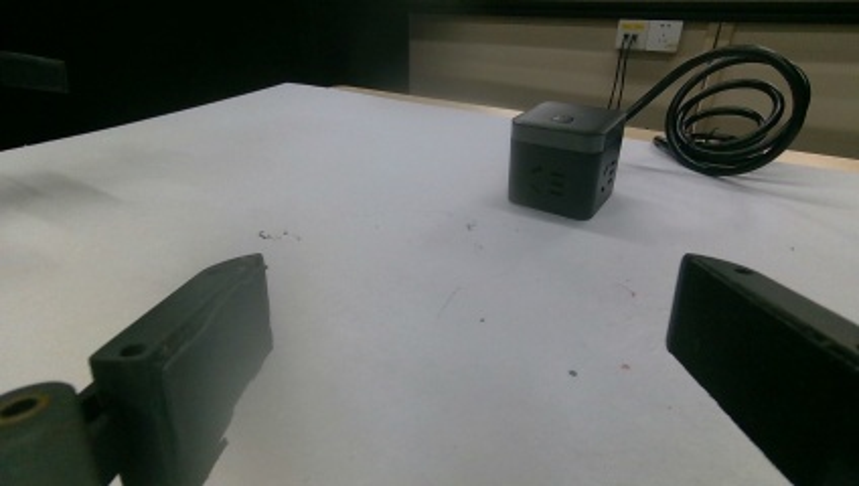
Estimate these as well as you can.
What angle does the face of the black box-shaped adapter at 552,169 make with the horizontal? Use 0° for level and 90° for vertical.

90°

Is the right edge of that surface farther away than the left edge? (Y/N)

N

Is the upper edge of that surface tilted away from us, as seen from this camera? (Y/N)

N

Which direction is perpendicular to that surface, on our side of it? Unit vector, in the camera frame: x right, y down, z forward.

x=-0.57, y=0.44, z=-0.69

